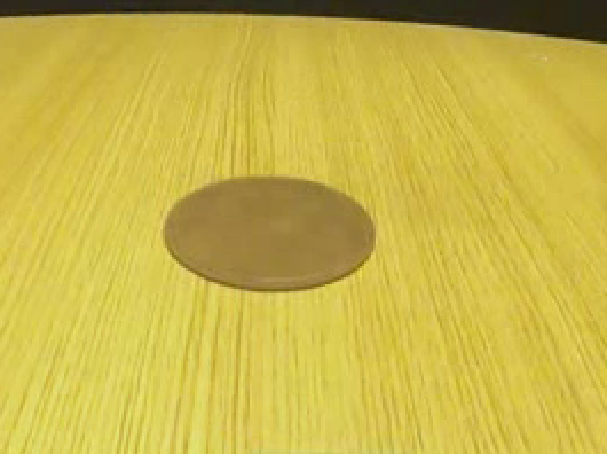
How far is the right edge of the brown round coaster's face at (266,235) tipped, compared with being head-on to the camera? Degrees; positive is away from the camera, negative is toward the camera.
5
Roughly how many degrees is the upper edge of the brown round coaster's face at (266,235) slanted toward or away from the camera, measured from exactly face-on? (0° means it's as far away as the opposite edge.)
55 degrees away from the camera.
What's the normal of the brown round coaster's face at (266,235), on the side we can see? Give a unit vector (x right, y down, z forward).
[0.08, -0.82, -0.56]
